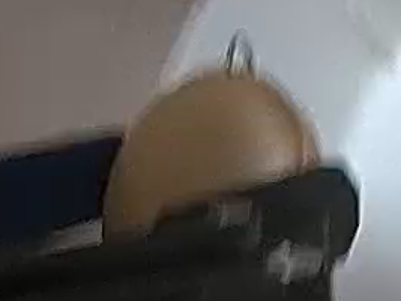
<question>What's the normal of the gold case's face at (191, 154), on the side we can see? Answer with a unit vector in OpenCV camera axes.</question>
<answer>[-0.57, -0.20, -0.80]</answer>
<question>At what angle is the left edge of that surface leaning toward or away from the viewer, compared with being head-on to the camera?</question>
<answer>away from the viewer by 36 degrees</answer>
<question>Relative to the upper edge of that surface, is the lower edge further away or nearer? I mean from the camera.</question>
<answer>nearer</answer>
